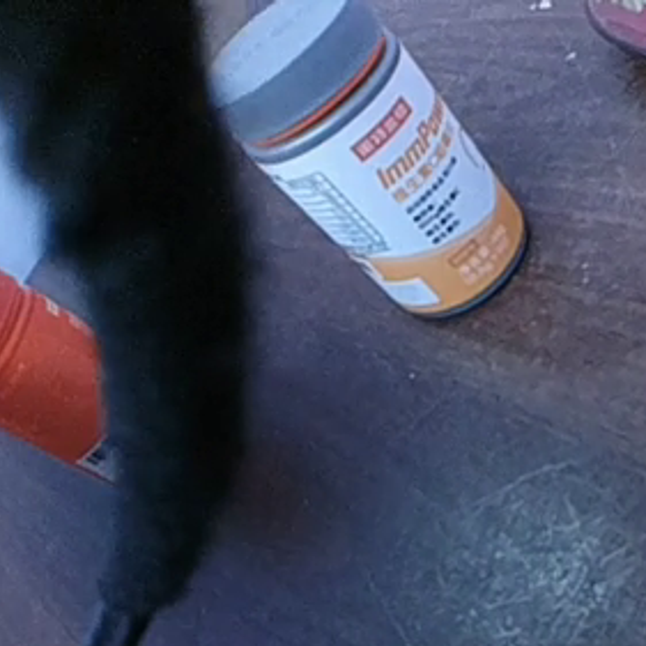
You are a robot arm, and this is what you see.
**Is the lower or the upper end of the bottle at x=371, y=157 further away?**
lower

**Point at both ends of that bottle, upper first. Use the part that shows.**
x=252, y=19 and x=488, y=297

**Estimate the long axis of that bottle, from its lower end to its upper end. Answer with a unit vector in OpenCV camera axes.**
(-0.62, -0.54, -0.57)

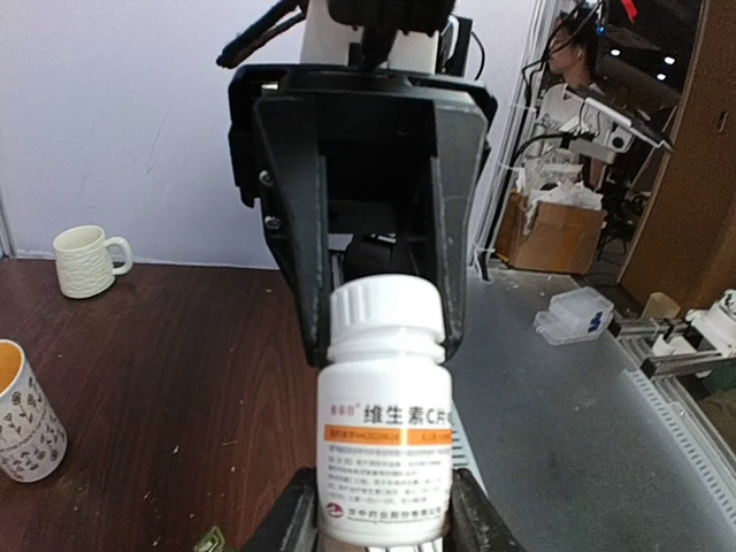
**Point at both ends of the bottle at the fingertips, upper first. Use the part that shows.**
x=388, y=275 and x=383, y=547

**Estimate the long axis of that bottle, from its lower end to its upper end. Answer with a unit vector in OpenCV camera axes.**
(0.03, -0.93, 0.37)

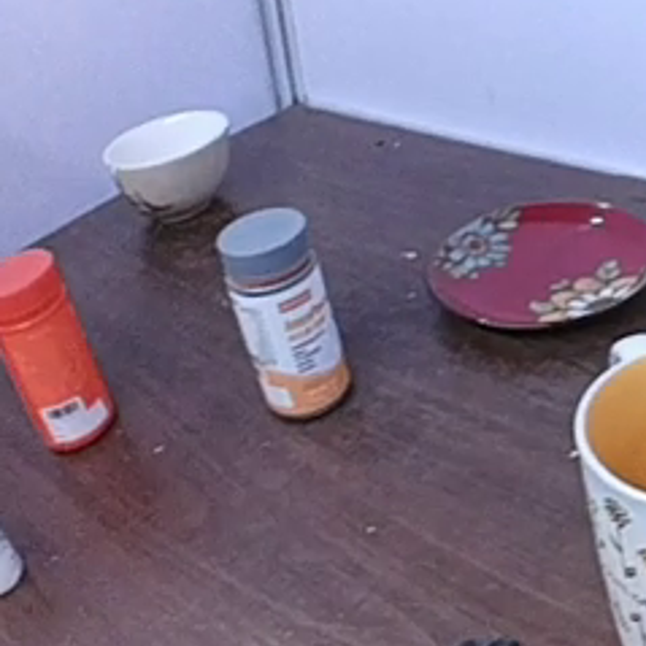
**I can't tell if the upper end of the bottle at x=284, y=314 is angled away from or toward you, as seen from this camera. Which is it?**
toward

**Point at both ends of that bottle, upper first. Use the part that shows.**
x=254, y=212 and x=318, y=415

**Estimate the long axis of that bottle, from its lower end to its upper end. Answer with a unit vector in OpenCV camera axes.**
(-0.26, -0.84, -0.48)

